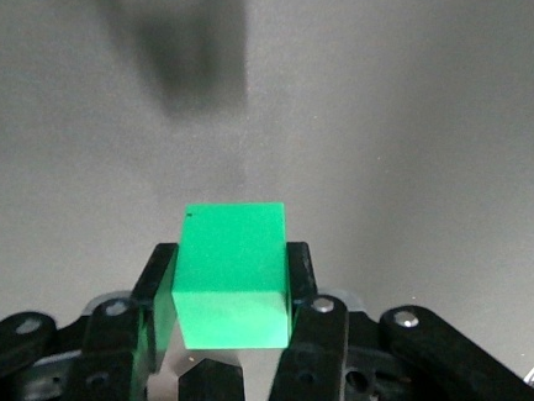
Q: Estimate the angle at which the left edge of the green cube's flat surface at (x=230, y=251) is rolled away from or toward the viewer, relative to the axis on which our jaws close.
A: Toward by 1°
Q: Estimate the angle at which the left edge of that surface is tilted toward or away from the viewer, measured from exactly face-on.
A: Away by 3°
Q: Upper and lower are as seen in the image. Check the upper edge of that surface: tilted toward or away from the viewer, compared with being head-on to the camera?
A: Away
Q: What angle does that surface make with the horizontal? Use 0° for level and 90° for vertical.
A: 89°
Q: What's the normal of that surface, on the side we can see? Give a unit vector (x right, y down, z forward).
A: [0.00, -0.69, -0.72]
